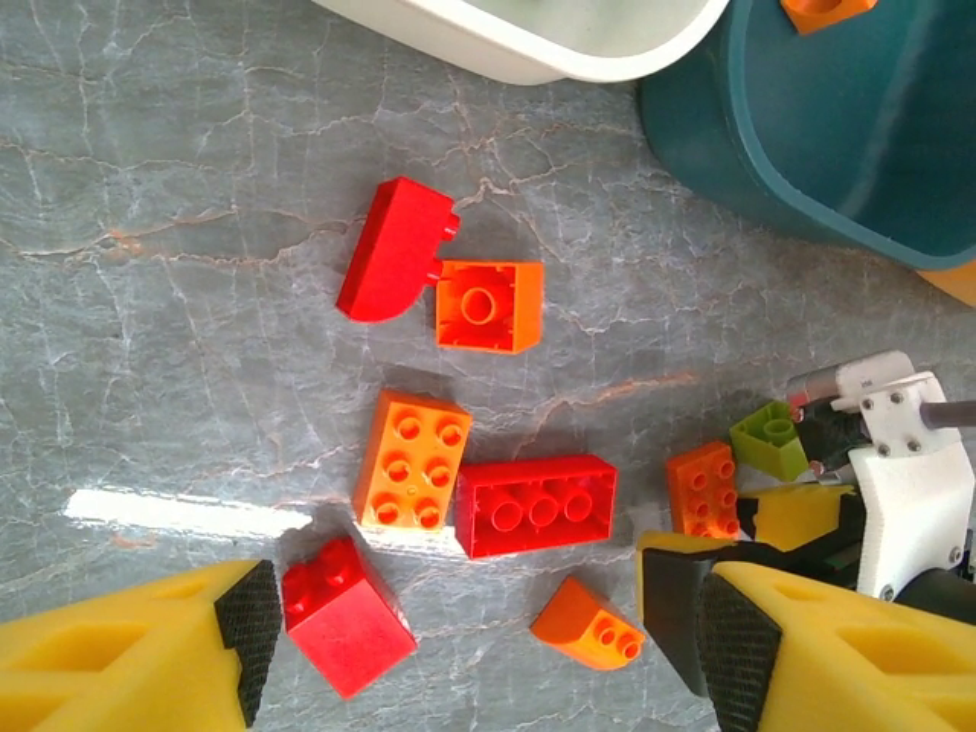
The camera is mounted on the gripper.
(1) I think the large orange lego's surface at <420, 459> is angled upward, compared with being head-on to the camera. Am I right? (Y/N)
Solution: N
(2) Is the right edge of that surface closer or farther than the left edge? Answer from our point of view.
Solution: Farther.
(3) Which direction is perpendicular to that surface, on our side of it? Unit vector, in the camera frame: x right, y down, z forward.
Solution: x=0.35, y=0.17, z=-0.92
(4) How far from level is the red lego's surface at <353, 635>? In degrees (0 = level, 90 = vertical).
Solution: 0 deg.
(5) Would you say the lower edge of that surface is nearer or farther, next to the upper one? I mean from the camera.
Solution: Farther.
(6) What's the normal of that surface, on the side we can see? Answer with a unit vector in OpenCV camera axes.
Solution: x=0.36, y=0.20, z=-0.91
